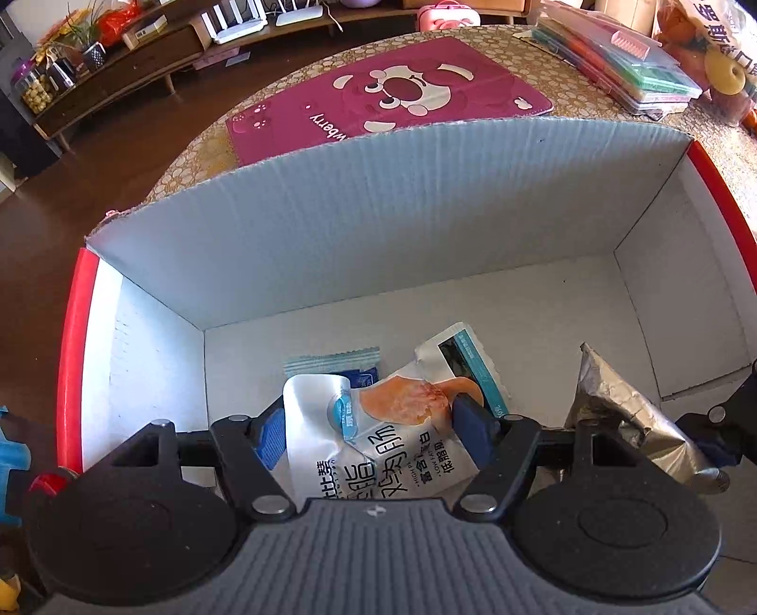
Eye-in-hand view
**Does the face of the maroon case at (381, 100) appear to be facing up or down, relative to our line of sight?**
up

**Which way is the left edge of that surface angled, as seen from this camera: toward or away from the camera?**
away

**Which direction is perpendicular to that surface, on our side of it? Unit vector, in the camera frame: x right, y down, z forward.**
(-0.12, -0.37, -0.92)

